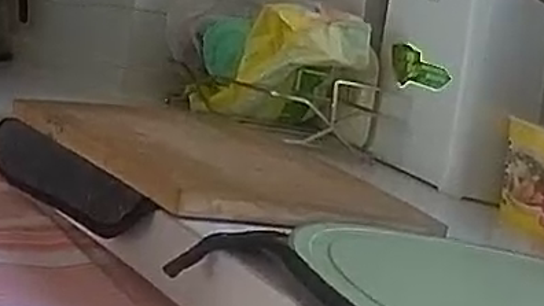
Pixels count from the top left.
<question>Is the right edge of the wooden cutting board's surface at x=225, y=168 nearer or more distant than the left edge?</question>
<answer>more distant</answer>
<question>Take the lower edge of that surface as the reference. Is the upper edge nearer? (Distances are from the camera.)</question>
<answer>no</answer>
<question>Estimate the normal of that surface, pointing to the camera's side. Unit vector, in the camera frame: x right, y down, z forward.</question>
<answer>x=0.19, y=-0.97, z=-0.17</answer>
